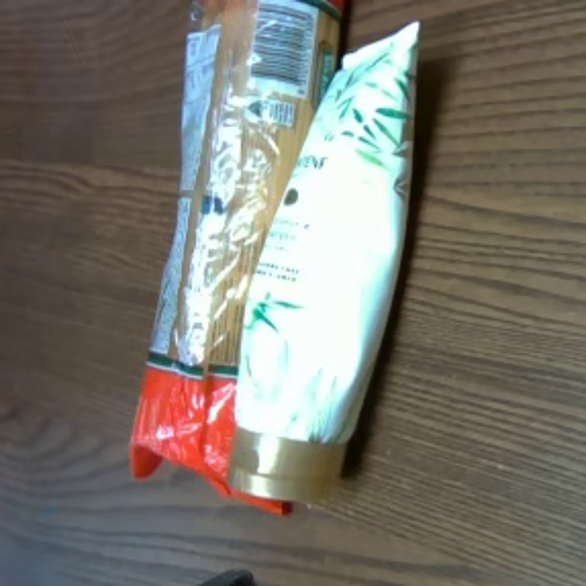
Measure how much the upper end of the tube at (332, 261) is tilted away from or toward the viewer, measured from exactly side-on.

4° away from the viewer

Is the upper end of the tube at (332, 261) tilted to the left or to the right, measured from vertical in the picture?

to the right

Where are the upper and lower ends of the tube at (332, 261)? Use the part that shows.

(394, 14) and (273, 499)

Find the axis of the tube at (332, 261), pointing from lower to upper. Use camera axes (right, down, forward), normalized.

(0.24, -0.97, 0.00)

